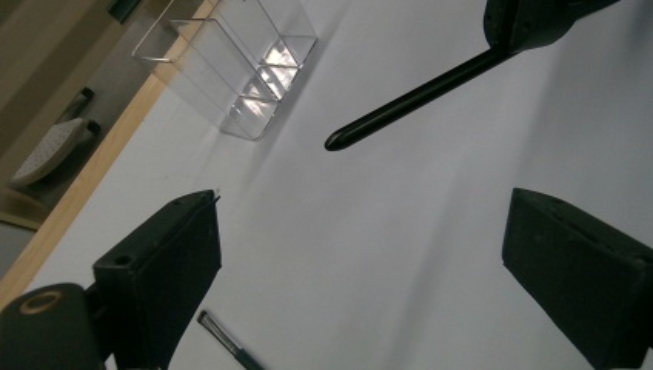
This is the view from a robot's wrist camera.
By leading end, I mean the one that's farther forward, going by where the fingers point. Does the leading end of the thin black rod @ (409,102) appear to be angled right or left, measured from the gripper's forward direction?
Right.
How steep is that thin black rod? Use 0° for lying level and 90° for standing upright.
13 degrees.
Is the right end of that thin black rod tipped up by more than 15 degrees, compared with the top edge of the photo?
Yes.
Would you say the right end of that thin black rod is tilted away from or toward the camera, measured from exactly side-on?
Away.
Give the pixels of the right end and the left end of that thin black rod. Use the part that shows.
(510,47) and (326,147)
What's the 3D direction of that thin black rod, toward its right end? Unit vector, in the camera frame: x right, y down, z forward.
(0.87, -0.49, 0.11)
